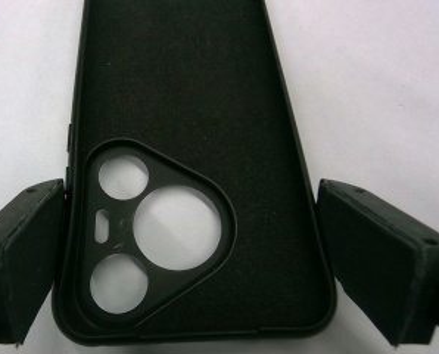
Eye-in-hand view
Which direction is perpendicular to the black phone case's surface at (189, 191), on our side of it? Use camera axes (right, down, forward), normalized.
(0.14, -0.38, -0.91)
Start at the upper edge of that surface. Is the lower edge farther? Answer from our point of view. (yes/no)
no
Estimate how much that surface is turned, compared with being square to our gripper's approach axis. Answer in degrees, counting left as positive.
2
